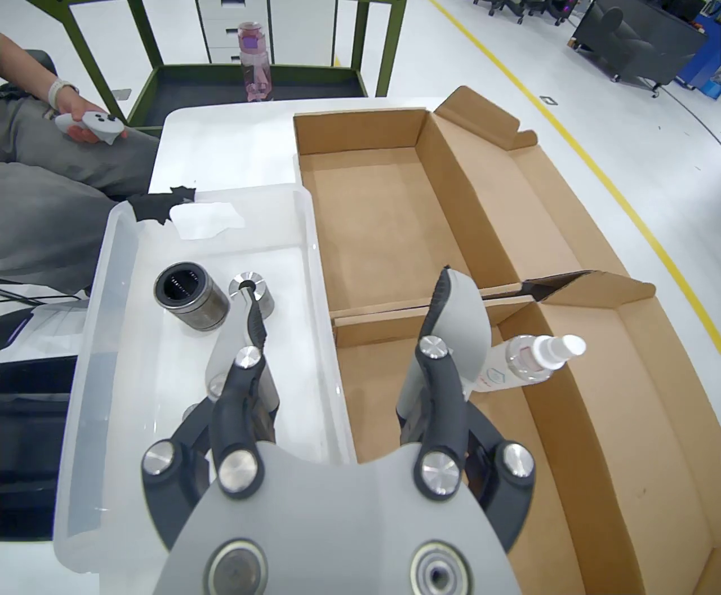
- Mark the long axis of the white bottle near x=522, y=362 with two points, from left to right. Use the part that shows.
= x=470, y=384 and x=581, y=336
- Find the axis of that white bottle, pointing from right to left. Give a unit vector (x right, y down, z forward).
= x=-0.23, y=0.49, z=0.84
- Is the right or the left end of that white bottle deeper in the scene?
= Left.
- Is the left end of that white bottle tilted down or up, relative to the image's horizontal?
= Down.
